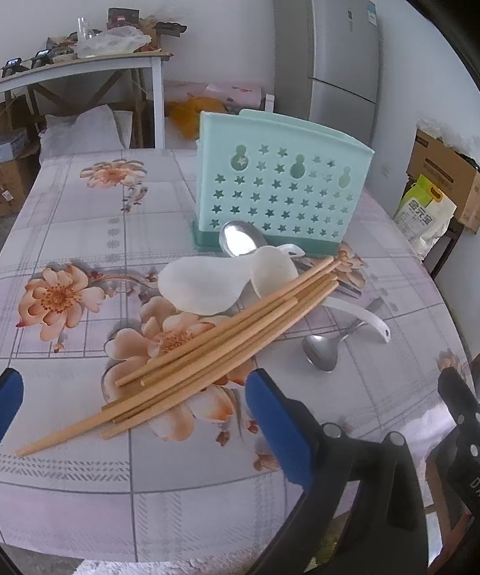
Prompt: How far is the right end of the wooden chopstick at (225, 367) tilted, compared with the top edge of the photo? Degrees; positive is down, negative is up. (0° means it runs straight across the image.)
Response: -34

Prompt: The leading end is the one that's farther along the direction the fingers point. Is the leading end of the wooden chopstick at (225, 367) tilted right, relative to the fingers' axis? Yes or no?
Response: yes

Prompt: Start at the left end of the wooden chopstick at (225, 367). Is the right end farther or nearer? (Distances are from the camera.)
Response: farther

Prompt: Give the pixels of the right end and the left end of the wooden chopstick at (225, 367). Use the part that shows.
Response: (336, 279) and (101, 437)

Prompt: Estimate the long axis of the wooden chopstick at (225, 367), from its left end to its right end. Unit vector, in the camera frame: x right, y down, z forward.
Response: [0.72, -0.41, 0.56]

